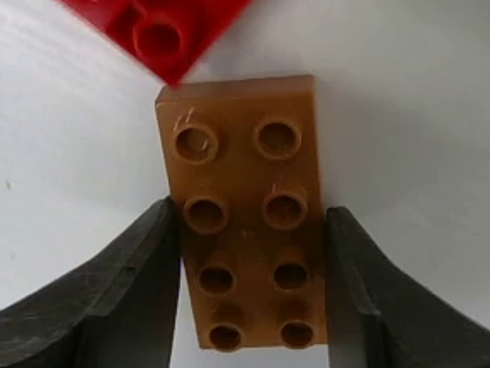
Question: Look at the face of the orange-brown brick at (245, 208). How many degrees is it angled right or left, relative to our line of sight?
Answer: left by 6 deg

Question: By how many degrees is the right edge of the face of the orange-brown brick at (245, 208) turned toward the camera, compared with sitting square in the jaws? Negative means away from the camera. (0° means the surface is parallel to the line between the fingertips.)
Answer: 2

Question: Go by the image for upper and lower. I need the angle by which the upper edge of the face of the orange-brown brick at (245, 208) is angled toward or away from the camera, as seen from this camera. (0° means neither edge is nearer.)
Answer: toward the camera by 33 deg

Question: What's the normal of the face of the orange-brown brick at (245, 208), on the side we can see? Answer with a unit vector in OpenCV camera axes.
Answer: x=-0.09, y=0.51, z=-0.86

